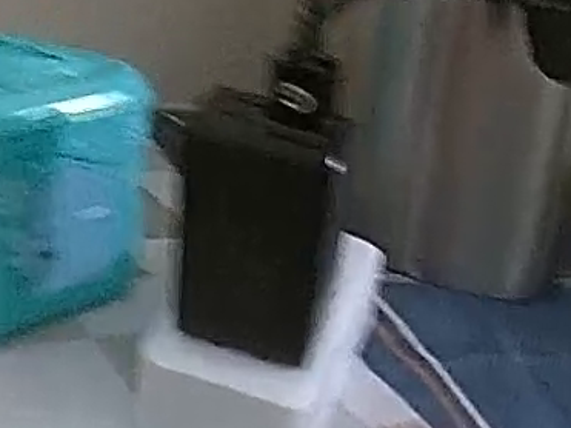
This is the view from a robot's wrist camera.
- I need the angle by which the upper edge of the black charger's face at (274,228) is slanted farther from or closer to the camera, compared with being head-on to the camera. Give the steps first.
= Normal (right, down, forward): [-0.16, 0.41, -0.90]
Result: 26° closer to the camera.
